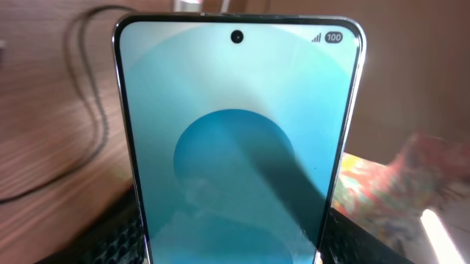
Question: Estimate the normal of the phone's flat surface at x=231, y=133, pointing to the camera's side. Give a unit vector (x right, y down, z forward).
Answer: x=-0.03, y=0.35, z=-0.94

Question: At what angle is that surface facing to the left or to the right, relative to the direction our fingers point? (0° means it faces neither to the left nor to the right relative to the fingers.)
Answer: 1° left

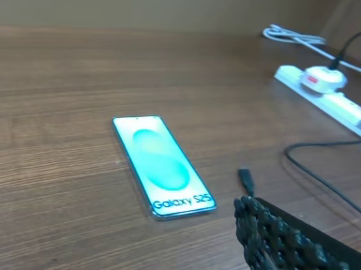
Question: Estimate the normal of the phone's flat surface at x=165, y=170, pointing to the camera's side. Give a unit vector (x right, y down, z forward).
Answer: x=0.30, y=-0.76, z=-0.58

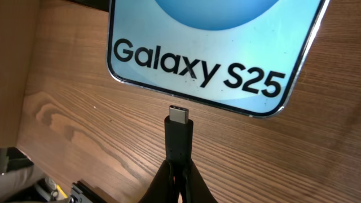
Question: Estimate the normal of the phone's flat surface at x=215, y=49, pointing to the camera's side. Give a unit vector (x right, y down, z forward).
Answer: x=-0.25, y=0.22, z=-0.94

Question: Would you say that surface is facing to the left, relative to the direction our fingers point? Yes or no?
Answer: Yes

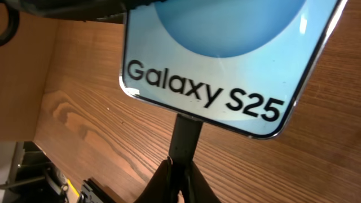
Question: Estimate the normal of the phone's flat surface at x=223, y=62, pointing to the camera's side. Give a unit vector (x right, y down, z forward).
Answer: x=-0.42, y=0.16, z=-0.89

